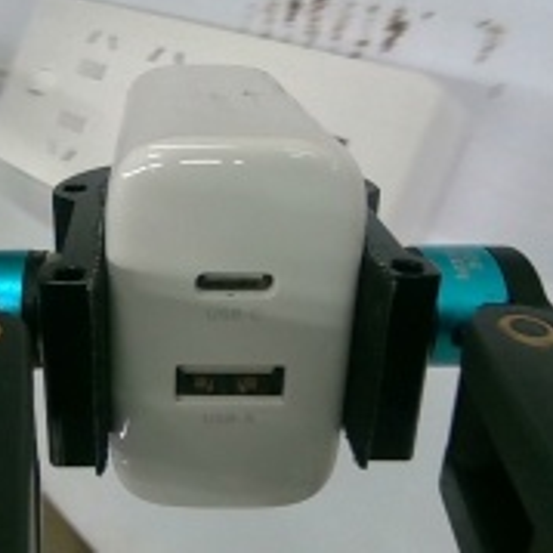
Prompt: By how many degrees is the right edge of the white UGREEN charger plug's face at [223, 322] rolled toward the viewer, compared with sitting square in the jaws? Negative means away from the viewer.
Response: 1

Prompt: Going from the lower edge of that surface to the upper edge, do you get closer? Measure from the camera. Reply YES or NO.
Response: YES

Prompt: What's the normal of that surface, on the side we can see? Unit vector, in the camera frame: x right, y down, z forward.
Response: x=0.17, y=0.42, z=-0.89

